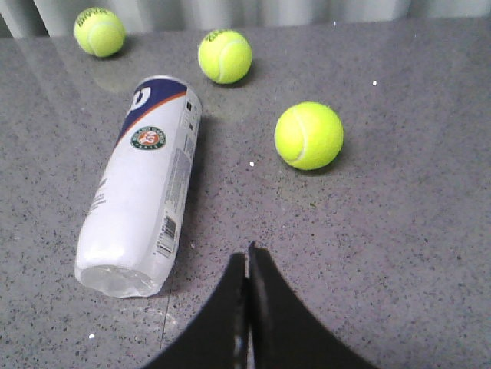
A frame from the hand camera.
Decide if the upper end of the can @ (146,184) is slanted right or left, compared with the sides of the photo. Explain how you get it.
Ends: upper (176,78); lower (112,296)
Result: right
